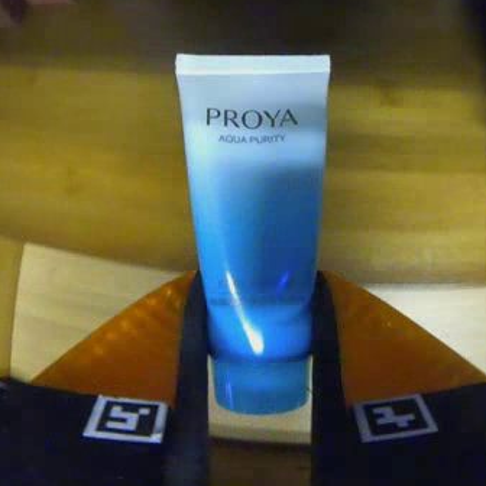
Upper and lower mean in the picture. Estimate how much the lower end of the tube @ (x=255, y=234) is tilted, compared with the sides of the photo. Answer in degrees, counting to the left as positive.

-3

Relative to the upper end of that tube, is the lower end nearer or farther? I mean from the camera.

Farther.

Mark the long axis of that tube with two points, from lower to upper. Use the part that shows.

(x=265, y=413) and (x=248, y=52)

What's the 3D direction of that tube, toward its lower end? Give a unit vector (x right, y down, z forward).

[0.04, 0.85, 0.53]

